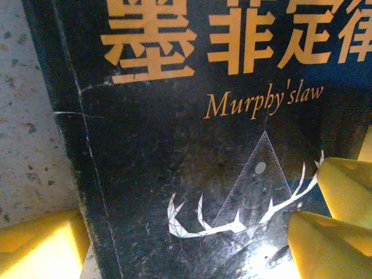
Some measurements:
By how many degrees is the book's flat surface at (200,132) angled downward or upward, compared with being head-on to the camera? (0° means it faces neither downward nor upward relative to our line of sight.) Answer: down by 22 degrees
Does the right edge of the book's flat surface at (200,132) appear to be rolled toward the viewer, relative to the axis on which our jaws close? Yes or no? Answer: no
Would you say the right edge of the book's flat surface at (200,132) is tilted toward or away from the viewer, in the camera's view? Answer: away
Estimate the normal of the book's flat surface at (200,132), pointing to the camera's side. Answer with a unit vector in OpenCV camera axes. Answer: x=0.39, y=0.37, z=-0.85
